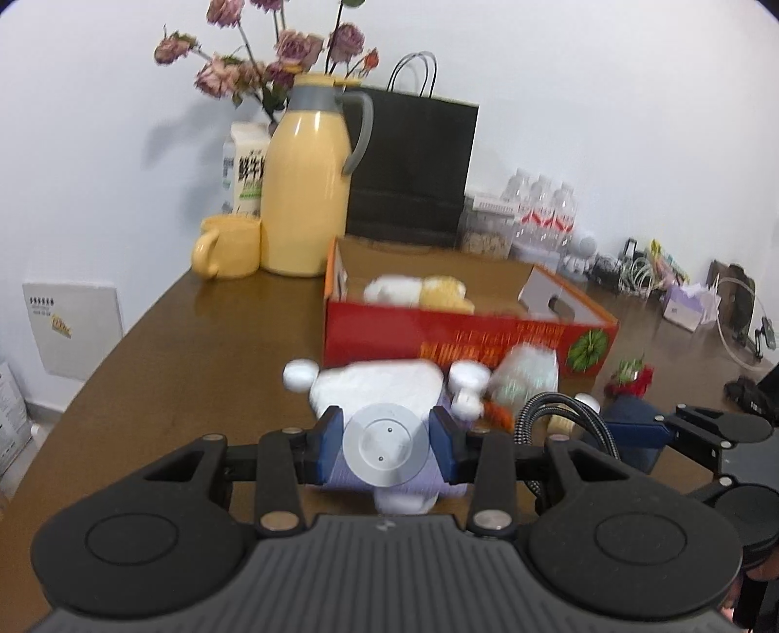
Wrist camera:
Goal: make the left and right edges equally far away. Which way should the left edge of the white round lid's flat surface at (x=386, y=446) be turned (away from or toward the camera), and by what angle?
turn it 1° toward the camera

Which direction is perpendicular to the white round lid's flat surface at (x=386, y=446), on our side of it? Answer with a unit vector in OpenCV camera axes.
(-0.01, -0.34, -0.94)

